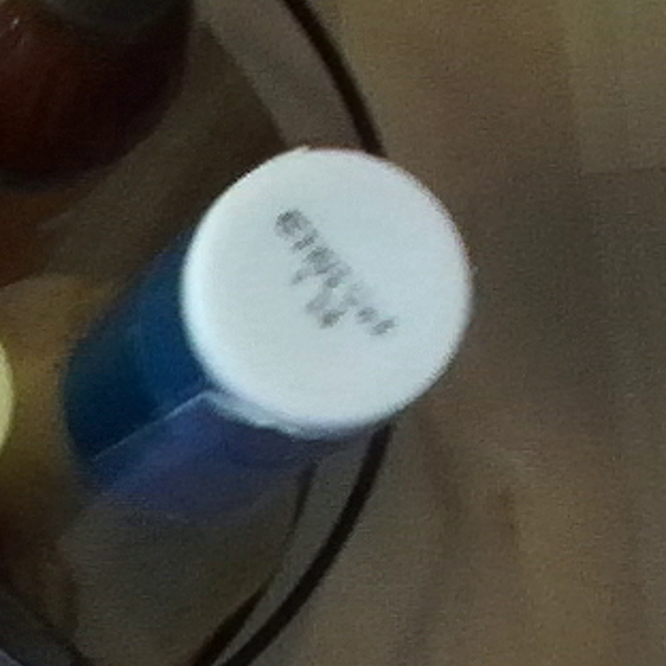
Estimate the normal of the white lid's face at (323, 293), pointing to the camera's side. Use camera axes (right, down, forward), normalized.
[0.37, -0.31, -0.87]
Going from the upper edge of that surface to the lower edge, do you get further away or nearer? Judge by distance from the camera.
nearer
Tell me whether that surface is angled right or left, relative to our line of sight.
right
